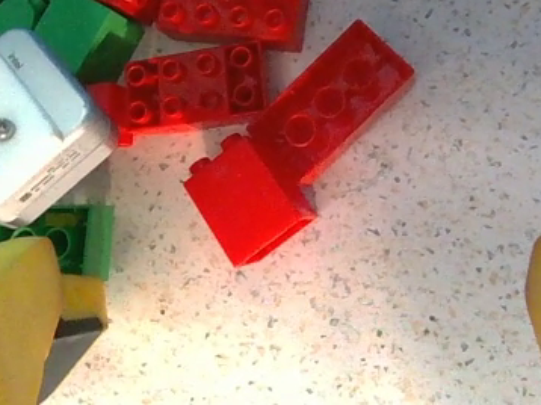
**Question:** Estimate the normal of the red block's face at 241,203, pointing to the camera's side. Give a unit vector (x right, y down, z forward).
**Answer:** [-0.26, 0.00, -0.96]

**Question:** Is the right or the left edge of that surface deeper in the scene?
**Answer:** left

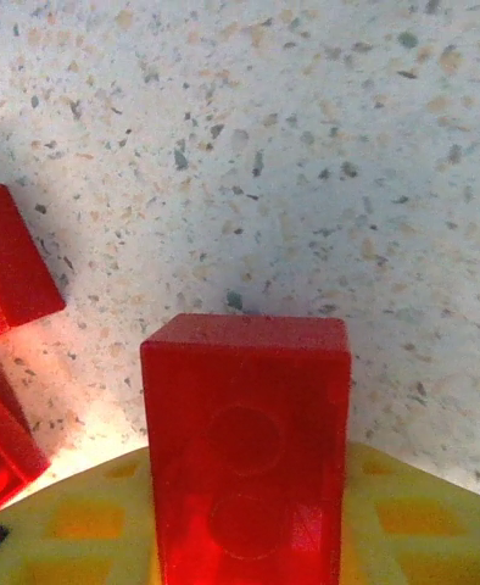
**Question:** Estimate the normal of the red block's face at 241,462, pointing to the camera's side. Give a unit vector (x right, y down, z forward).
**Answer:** [-0.11, 0.20, -0.97]

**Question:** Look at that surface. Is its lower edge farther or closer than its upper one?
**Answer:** farther

